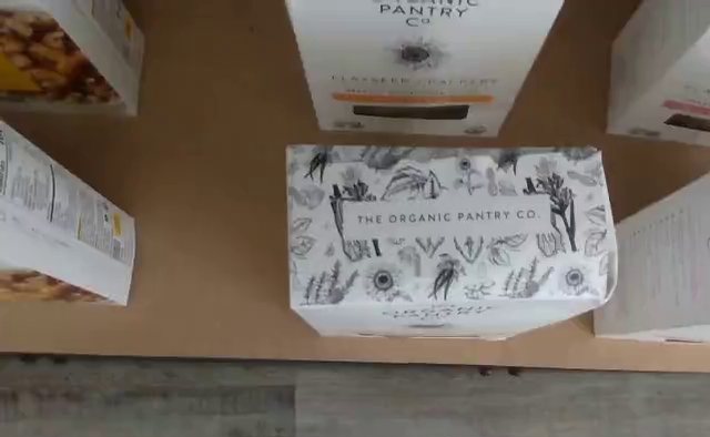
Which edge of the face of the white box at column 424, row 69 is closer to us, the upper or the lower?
the upper edge
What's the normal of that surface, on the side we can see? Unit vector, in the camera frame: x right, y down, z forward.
x=0.04, y=0.97, z=-0.23
